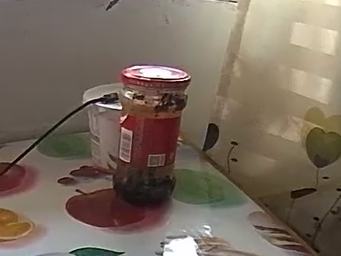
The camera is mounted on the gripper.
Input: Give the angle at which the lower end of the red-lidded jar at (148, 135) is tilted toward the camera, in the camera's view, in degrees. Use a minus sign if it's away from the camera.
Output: -19
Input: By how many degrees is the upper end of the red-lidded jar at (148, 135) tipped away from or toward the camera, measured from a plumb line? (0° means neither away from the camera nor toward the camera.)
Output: 2° away from the camera
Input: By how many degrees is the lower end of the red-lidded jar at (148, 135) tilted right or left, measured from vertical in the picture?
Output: 6° left
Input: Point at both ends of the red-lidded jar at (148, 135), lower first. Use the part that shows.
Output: (142, 205) and (156, 65)
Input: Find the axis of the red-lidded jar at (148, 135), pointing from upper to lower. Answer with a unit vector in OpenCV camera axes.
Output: (-0.10, 0.95, 0.30)
